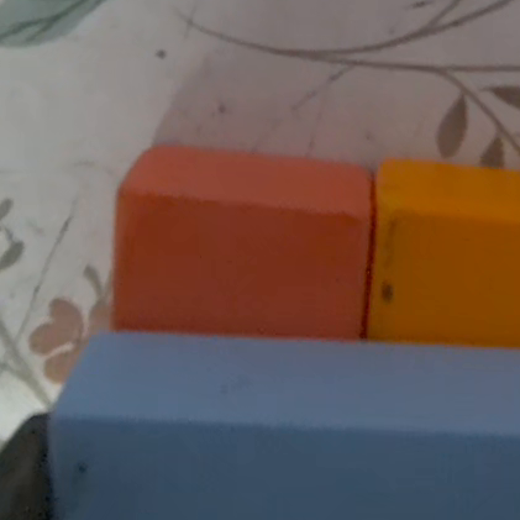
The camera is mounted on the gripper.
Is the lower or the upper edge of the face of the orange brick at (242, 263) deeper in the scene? the lower edge
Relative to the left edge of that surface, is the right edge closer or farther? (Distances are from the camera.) closer
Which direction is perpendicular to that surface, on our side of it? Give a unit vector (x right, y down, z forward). [-0.11, 0.40, -0.91]
